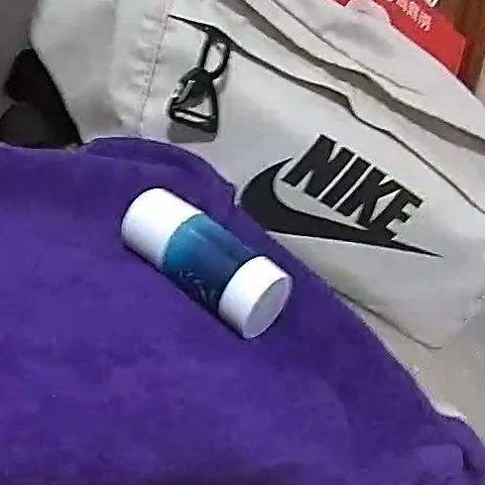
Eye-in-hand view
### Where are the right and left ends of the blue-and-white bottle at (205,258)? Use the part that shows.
(277,319) and (129,204)

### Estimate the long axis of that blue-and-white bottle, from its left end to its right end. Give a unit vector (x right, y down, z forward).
[0.75, 0.53, -0.40]

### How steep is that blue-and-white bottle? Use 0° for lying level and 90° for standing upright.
0 degrees

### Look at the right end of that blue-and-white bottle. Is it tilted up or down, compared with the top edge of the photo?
Down

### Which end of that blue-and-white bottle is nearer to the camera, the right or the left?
Right

